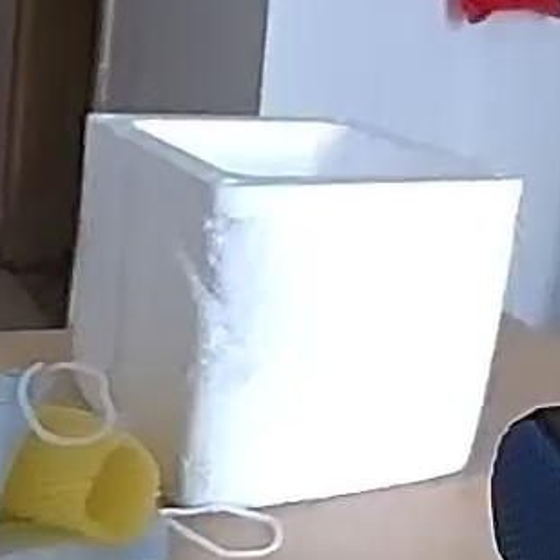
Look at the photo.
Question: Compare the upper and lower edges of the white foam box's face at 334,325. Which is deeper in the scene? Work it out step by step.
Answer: Normal (right, down, forward): (0.45, 0.32, -0.84)
Result: Lower

